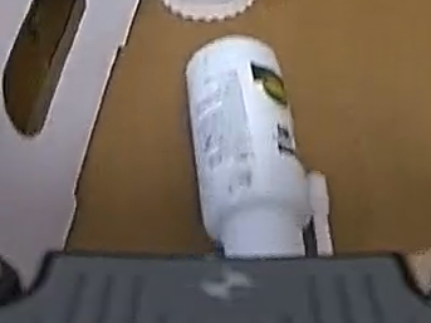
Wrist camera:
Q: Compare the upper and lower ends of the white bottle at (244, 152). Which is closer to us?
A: Lower.
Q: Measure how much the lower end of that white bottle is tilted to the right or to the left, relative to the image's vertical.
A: Right by 11°.
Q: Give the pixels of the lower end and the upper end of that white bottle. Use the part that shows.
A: (266, 263) and (222, 40)
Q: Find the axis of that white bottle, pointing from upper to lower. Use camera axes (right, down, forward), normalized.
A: x=0.14, y=0.82, z=-0.56
